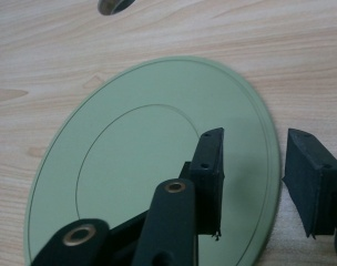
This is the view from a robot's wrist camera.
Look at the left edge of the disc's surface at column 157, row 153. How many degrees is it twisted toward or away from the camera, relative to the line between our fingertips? 17 deg away
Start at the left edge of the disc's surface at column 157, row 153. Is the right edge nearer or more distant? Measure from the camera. nearer
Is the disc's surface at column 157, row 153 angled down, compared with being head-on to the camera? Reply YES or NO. NO
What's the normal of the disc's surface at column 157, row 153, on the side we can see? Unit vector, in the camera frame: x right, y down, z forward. x=-0.51, y=-0.38, z=-0.77
